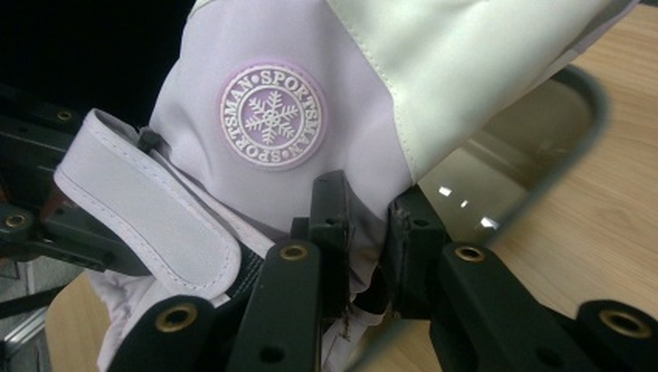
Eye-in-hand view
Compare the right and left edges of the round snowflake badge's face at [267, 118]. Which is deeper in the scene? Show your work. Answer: Normal (right, down, forward): x=-0.11, y=0.36, z=-0.93
Result: left
